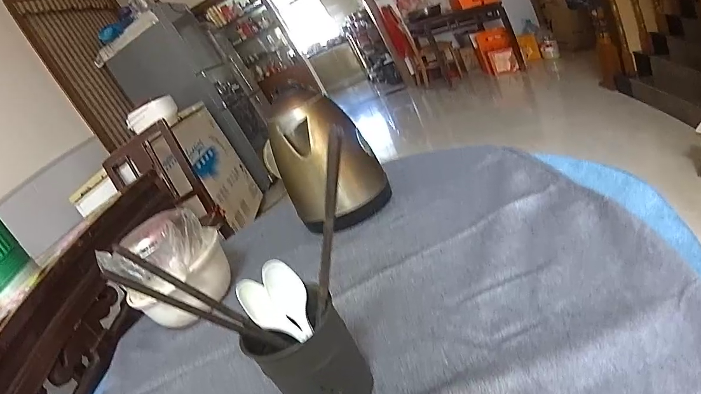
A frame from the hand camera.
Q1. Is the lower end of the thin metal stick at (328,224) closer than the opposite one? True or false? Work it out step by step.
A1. Ends: lower (320,325); upper (335,125)
Axis, upper to lower (right, down, forward): (-0.09, 0.99, 0.10)
Result: False

